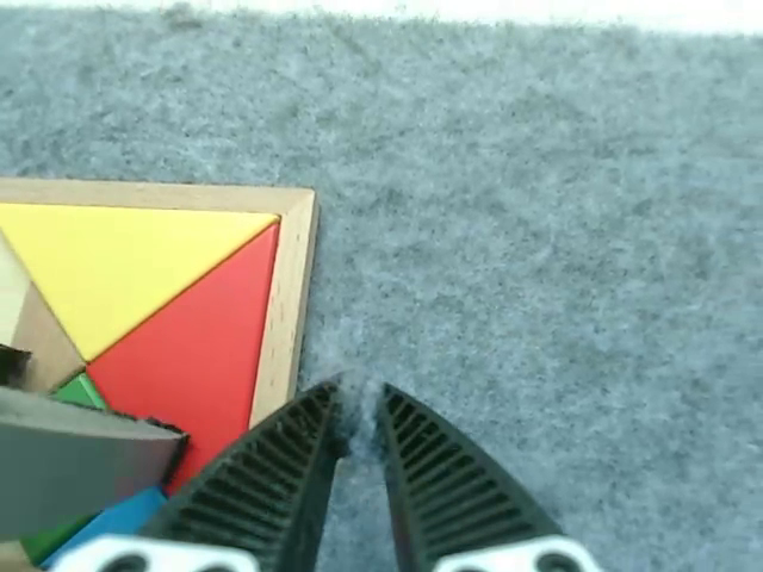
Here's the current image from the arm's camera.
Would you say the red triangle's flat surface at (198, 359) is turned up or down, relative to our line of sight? Up
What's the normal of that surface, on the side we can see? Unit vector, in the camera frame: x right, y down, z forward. [-0.05, -0.32, -0.95]
